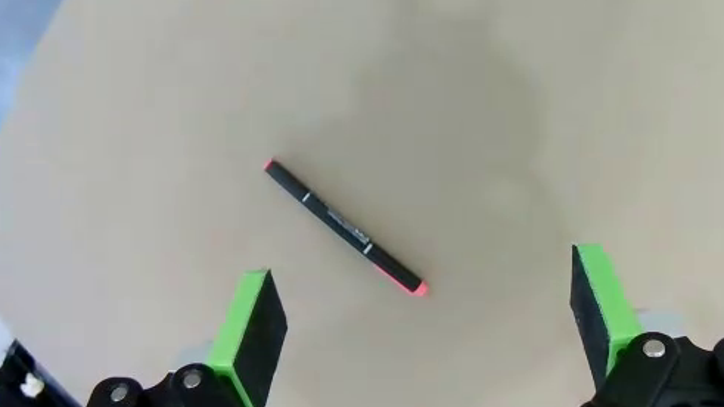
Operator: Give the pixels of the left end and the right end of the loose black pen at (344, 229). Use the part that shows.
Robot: (267, 163) and (424, 293)
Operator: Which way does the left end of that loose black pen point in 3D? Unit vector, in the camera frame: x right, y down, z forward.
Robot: (-0.77, -0.64, -0.07)
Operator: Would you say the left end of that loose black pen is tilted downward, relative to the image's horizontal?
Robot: no
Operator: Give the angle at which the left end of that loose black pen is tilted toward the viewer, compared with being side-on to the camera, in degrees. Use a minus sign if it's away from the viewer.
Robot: 4
